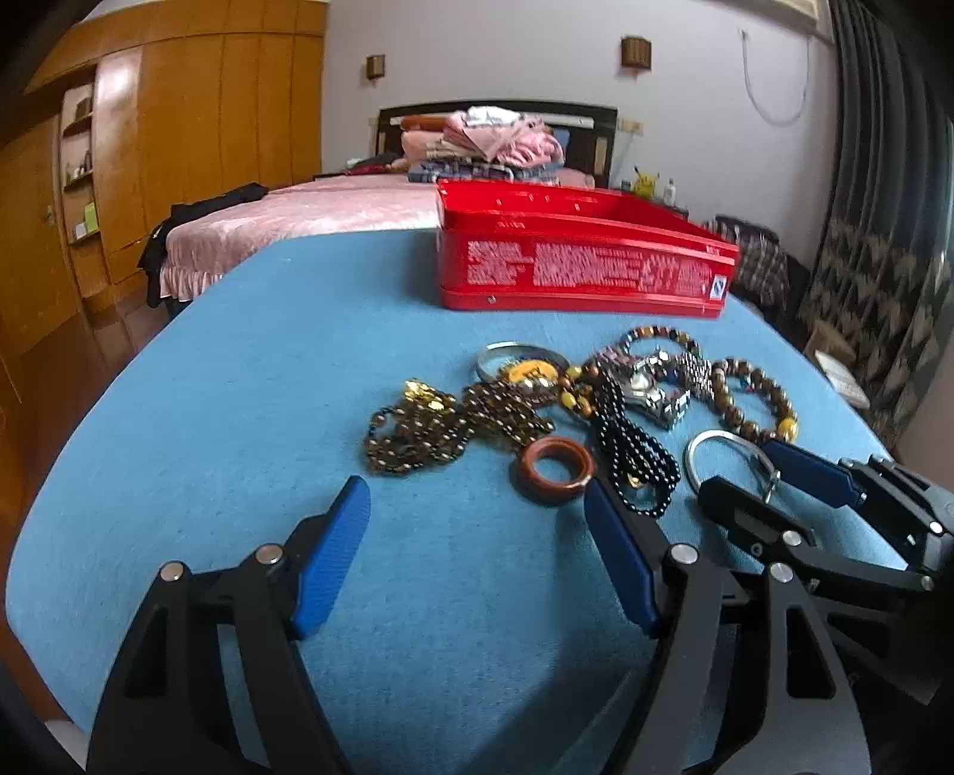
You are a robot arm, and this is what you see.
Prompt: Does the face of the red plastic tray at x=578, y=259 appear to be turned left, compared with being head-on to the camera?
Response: No.

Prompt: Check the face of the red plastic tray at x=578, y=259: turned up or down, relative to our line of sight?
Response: Down.

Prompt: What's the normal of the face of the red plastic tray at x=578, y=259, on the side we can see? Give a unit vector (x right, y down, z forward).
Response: (0.11, 0.60, -0.79)

